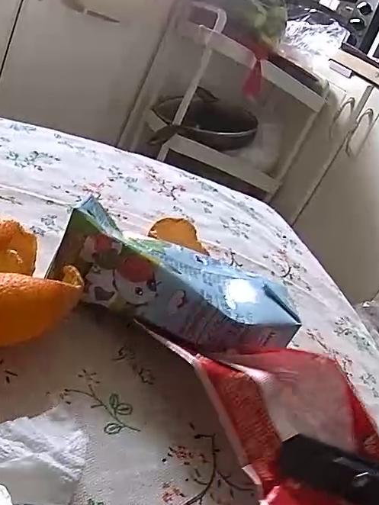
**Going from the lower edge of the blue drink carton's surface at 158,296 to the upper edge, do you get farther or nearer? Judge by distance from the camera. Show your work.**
Normal (right, down, forward): x=0.05, y=0.27, z=-0.96
Result: nearer

